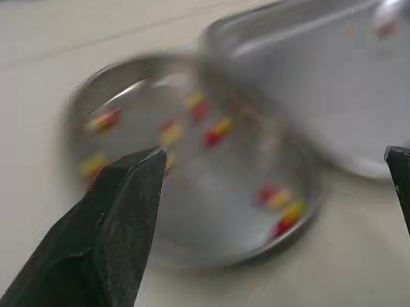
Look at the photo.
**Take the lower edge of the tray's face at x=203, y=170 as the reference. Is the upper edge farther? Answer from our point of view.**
yep

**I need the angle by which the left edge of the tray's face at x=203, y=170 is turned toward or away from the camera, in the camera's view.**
4 degrees away from the camera

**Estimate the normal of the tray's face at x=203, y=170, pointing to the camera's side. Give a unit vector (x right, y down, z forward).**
(-0.04, -0.62, -0.78)

